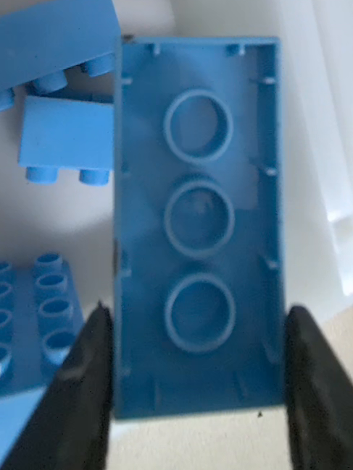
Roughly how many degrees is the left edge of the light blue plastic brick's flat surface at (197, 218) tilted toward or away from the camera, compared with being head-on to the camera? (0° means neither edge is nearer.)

8° toward

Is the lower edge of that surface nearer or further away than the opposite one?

further away

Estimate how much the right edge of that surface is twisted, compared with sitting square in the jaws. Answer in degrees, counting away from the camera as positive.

7

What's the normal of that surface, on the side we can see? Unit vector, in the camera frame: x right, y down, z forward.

(0.10, 0.25, -0.96)

